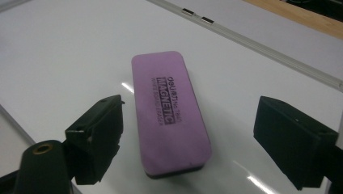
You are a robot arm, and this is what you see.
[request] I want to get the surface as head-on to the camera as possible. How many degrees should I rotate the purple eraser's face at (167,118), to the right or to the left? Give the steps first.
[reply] Normal (right, down, forward): [0.02, -0.53, -0.85]
Result: 0°.
